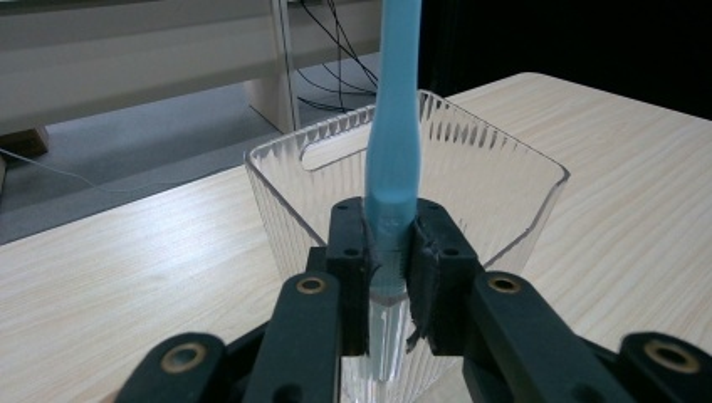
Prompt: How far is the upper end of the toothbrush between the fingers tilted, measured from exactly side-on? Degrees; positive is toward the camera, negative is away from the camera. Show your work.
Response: Ends: upper x=399, y=0; lower x=385, y=381
Axis, lower to upper (right, down, forward): [0.00, -0.95, -0.31]
Result: 21

